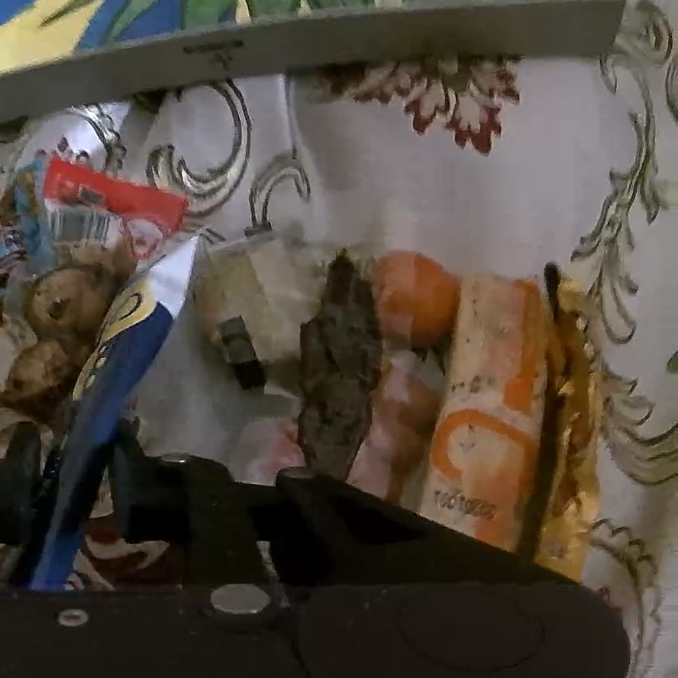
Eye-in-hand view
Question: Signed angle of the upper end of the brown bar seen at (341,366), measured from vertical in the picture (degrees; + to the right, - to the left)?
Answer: 5

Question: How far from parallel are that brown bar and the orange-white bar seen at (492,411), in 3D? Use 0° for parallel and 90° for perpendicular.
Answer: 18 degrees

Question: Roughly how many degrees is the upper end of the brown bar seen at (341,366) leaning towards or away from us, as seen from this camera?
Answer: away from us by 18 degrees

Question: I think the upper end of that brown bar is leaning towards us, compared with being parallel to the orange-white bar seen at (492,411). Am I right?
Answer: yes

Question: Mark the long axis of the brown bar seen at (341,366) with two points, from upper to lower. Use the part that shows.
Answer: (347,252) and (328,479)

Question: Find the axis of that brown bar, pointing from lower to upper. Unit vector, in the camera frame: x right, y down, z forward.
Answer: (0.06, -0.94, 0.35)

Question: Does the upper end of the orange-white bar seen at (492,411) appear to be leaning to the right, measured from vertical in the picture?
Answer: yes

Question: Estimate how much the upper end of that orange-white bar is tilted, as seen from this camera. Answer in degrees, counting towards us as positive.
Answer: -31

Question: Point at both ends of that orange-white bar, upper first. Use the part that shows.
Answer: (506,274) and (462,546)

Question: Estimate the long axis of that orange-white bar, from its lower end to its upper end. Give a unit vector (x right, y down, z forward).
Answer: (0.26, -0.80, 0.55)

